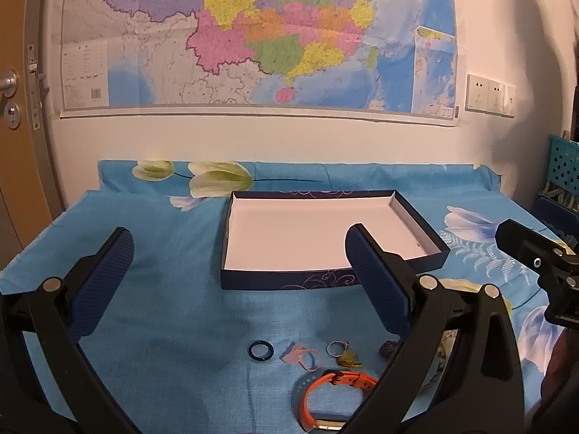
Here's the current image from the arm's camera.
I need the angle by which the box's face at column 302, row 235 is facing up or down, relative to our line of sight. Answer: 53 degrees up
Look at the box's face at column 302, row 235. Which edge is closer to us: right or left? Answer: Left
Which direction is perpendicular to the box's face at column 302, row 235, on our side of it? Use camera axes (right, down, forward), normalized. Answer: (0.09, -0.83, -0.55)
